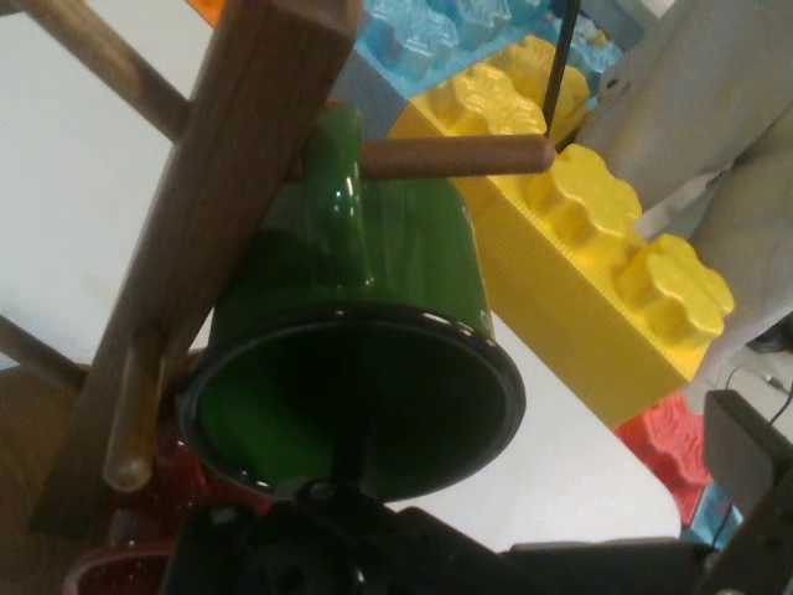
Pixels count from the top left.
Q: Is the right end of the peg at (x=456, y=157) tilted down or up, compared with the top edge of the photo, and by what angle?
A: Up by 2 degrees.
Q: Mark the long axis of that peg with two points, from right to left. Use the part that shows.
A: (x=554, y=153) and (x=360, y=161)
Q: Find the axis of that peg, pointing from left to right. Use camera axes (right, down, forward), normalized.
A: [1.00, -0.02, -0.10]
